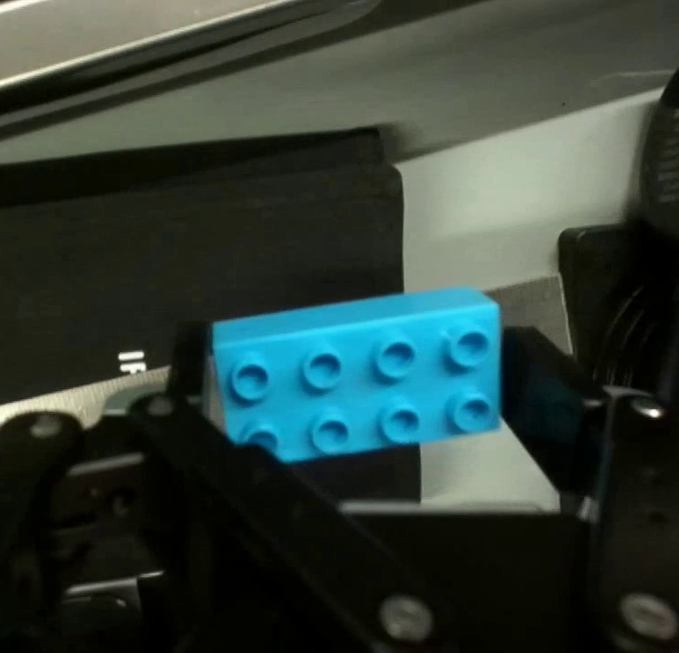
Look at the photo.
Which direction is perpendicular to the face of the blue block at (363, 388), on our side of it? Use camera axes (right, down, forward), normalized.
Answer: (0.23, 0.19, -0.95)
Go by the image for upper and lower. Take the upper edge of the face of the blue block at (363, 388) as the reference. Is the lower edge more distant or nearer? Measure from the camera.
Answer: More distant
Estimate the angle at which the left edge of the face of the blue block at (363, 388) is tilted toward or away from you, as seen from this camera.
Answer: 16 degrees toward
